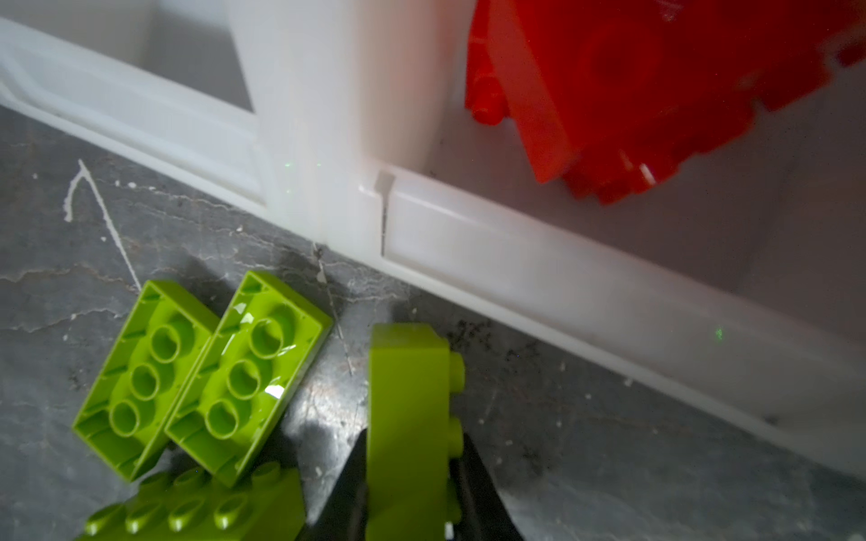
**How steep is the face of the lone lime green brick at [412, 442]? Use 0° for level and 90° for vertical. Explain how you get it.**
Normal (right, down, forward): x=0.19, y=0.02, z=-0.98
Up: x=-0.11, y=0.02, z=-0.99
Result: 17°

